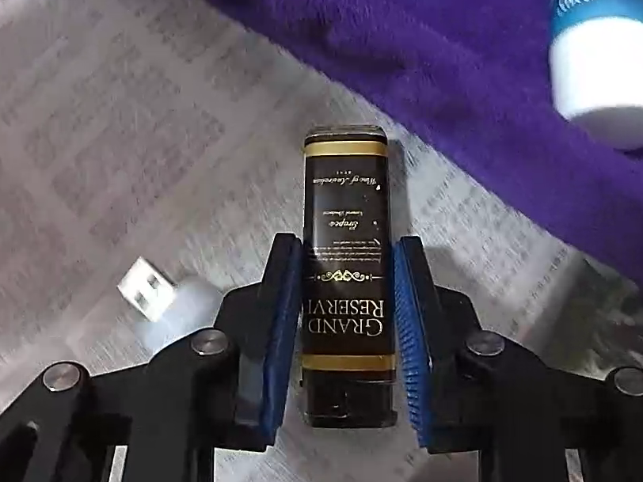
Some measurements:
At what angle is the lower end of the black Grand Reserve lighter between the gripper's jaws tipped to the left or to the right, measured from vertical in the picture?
Right by 1 deg.
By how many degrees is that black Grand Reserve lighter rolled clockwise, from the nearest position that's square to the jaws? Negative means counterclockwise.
-1
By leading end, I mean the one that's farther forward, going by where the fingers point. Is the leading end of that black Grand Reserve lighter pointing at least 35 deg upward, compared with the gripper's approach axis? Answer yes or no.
Yes.
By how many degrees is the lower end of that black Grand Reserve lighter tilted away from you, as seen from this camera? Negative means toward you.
-6
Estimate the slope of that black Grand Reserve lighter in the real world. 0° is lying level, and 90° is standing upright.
4 deg.
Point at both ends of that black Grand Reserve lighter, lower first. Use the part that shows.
x=348, y=427 and x=345, y=126
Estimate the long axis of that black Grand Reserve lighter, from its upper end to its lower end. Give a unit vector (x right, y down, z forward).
x=-0.01, y=0.99, z=-0.17
